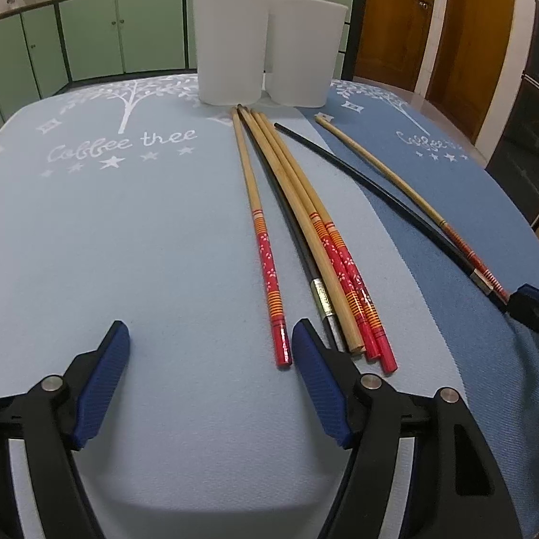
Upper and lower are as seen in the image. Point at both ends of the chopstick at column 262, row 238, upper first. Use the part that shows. column 233, row 111 and column 284, row 367
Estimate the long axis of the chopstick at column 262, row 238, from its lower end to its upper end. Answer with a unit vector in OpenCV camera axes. [-0.16, -0.82, 0.56]
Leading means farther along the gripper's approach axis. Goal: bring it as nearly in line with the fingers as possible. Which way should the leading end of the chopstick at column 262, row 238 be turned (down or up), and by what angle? turn it down by 35 degrees
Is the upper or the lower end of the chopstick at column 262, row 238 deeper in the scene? upper
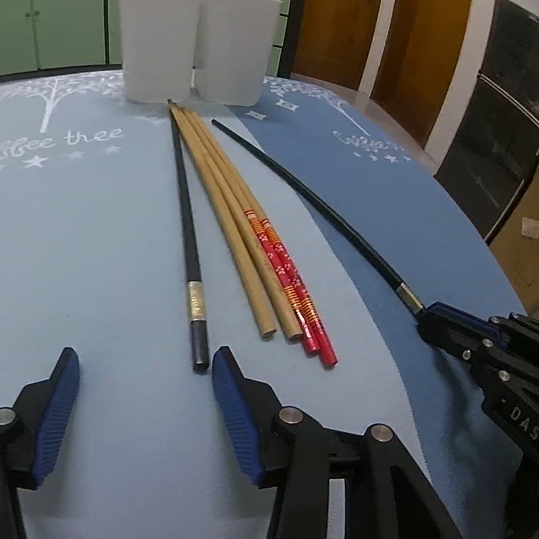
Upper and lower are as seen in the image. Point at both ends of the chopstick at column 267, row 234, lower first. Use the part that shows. column 329, row 367 and column 190, row 110
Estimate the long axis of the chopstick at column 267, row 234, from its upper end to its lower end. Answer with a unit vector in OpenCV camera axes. [0.38, 0.78, -0.49]
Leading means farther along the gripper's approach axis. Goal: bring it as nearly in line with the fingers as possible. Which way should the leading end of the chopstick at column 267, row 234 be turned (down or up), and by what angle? turn it down by 37 degrees
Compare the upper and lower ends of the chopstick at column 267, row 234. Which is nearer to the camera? lower
